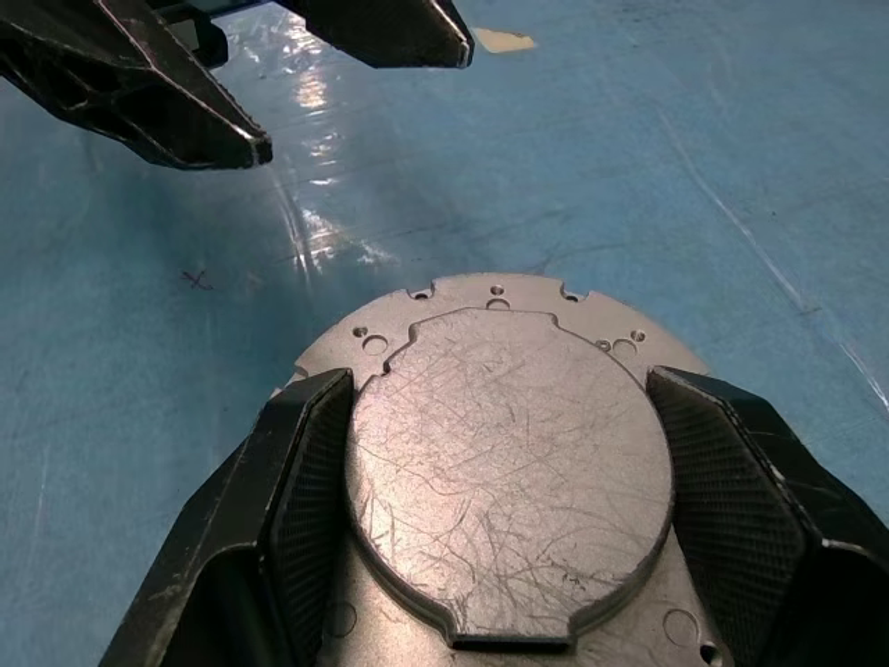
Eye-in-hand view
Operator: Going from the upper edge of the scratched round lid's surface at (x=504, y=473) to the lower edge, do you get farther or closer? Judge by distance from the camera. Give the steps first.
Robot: Normal (right, down, forward): (0.00, -0.69, -0.72)
Result: closer
